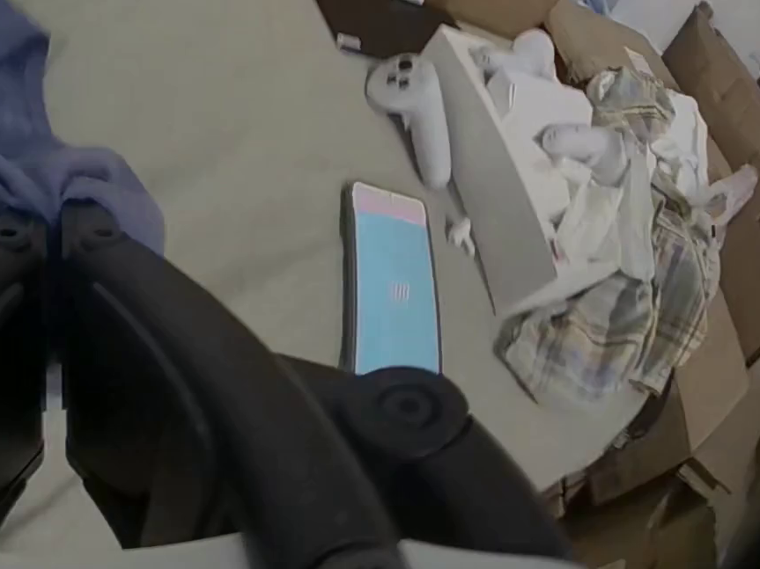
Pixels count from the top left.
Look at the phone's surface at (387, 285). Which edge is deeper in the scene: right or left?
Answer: right
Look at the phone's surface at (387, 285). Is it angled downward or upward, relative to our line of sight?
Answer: up
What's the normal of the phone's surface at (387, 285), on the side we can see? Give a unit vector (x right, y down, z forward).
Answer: x=0.62, y=-0.39, z=-0.68
